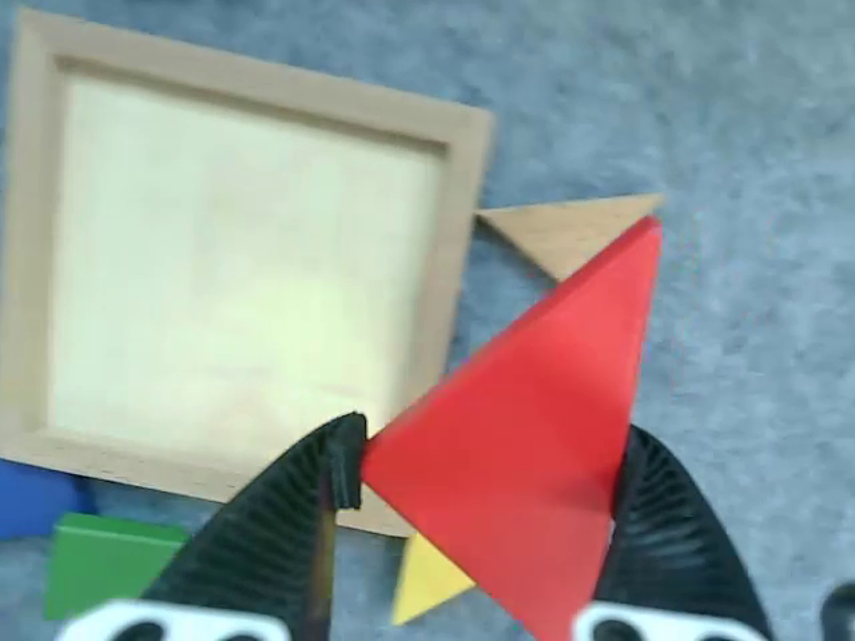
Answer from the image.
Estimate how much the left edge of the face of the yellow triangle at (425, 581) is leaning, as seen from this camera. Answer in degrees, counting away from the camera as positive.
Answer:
7
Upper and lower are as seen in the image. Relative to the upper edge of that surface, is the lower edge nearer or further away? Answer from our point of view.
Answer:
further away
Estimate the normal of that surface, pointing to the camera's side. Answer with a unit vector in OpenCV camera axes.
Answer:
x=-0.11, y=0.18, z=-0.98
